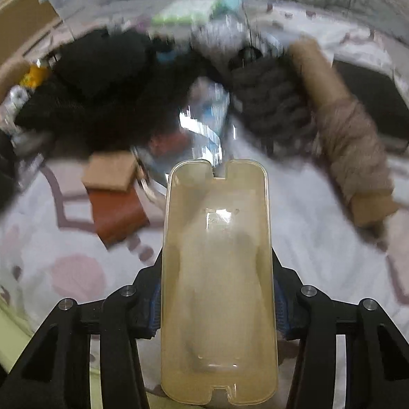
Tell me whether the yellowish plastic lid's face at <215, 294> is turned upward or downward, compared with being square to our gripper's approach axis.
upward
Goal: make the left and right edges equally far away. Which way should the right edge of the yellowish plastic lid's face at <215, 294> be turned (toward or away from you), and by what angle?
0°
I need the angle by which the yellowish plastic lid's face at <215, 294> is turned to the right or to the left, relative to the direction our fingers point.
to the right by 1°
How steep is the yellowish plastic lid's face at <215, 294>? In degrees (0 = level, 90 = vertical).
5°
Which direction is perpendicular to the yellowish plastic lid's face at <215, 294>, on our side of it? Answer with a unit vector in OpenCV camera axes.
(-0.04, -0.45, -0.89)
